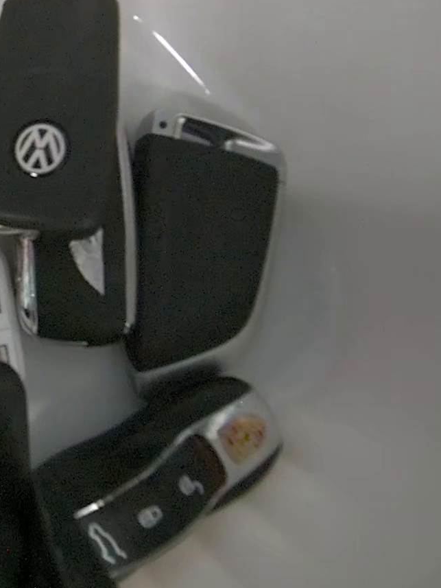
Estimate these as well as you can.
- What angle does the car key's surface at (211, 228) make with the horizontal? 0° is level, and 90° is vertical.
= 2°.
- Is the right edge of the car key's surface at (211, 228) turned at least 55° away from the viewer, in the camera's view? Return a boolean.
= False
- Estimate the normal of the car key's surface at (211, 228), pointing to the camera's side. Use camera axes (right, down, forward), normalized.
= (0.54, -0.01, -0.84)
